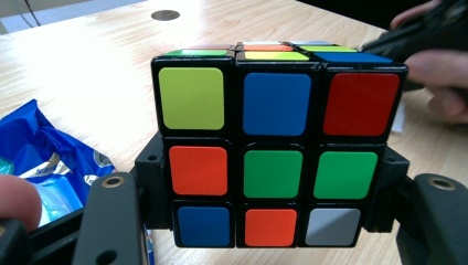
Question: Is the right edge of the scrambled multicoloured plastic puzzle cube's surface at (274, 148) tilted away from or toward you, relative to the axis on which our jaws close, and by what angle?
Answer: toward by 3 degrees

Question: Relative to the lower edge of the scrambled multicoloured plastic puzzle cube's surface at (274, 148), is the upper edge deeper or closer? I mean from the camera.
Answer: closer

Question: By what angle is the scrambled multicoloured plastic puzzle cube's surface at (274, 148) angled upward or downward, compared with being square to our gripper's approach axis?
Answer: down by 3 degrees

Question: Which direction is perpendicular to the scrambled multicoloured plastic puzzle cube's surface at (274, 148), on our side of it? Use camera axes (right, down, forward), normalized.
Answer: (-0.04, 0.35, -0.93)

